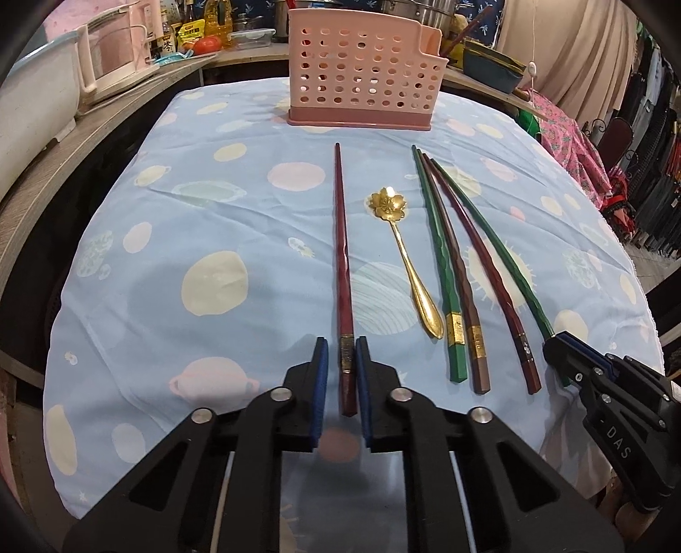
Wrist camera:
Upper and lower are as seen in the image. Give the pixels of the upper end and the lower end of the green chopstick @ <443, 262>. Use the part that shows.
<412, 145> and <460, 382>
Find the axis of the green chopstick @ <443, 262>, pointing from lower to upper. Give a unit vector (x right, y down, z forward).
(0.07, -0.82, 0.57)
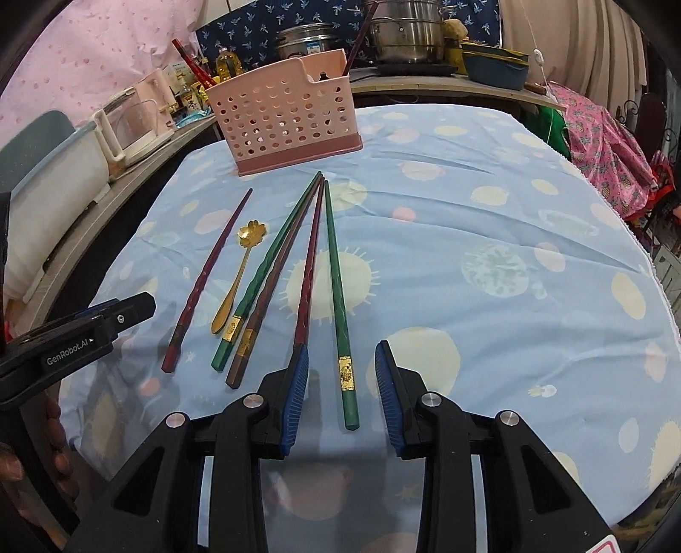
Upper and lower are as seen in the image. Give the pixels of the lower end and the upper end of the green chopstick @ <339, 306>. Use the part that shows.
<352, 431> and <326, 180>
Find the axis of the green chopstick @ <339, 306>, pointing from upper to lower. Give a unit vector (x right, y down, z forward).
(0.09, 0.74, -0.67)
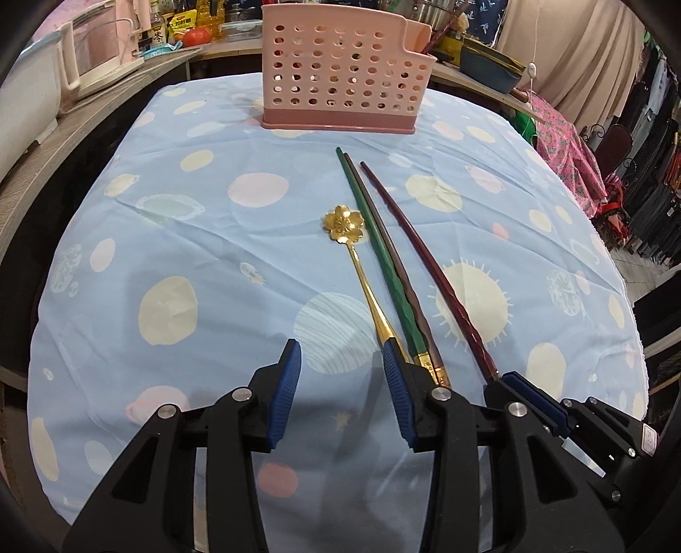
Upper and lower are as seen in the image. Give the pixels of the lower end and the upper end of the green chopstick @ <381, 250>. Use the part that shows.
<419, 356> and <337, 147>
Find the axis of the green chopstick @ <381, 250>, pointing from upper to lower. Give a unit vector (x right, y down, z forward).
(0.23, 0.84, -0.49)
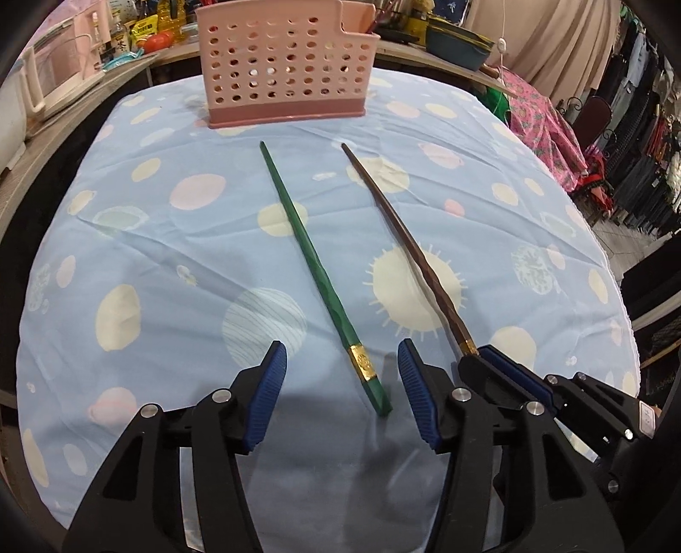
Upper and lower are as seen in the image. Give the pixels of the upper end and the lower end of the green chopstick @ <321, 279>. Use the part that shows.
<260, 142> and <386, 415>
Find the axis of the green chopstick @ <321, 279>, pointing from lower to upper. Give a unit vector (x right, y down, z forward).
(-0.41, -0.81, 0.42)
